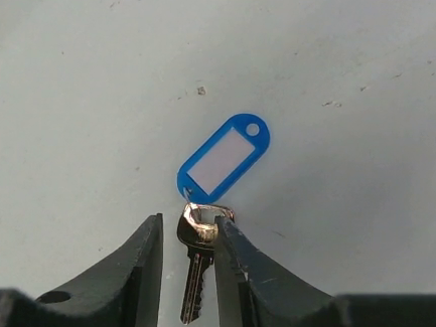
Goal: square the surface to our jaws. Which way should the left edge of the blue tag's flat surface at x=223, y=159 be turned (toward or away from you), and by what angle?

turn it 8 deg toward me

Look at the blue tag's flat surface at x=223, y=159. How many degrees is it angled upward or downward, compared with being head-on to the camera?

11 deg up

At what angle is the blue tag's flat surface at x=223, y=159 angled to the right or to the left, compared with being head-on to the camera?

4 deg left

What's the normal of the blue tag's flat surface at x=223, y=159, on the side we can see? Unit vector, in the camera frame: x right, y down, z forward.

x=-0.09, y=-0.18, z=-0.98

